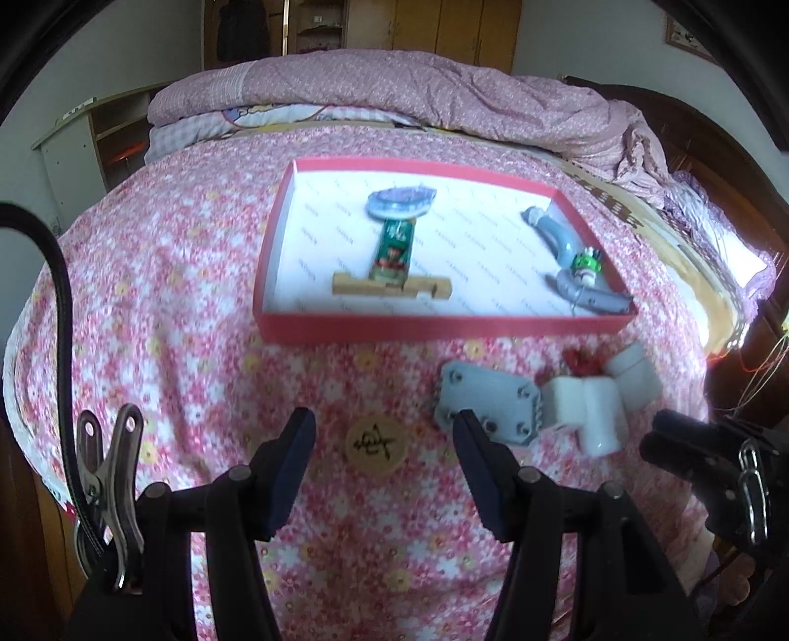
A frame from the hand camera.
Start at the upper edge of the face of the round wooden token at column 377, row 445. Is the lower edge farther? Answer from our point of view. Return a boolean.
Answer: false
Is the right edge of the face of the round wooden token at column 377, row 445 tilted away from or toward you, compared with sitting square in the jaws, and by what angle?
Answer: 3° away from me
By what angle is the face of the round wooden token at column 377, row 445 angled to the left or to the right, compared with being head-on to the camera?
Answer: 4° to the right
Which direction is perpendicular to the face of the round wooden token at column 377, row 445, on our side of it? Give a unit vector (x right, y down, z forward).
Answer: x=0.11, y=-0.54, z=-0.83
